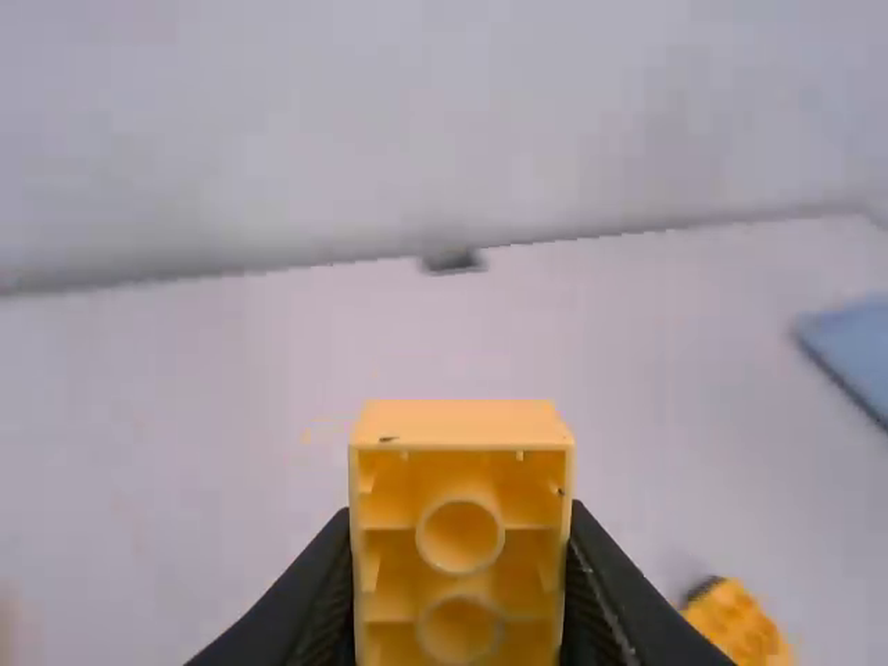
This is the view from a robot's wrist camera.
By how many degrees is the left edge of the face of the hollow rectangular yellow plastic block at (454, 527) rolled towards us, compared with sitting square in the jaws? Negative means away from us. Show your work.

Normal (right, down, forward): x=-0.02, y=0.05, z=-1.00
Line between the fingertips: x=1.00, y=-0.01, z=-0.03
Result: 0

